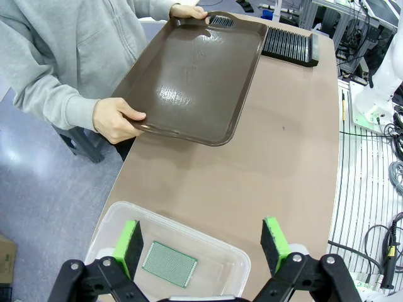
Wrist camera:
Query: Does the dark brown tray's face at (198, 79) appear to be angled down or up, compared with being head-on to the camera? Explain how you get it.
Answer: Normal (right, down, forward): [-0.17, -0.41, -0.89]
Result: Up
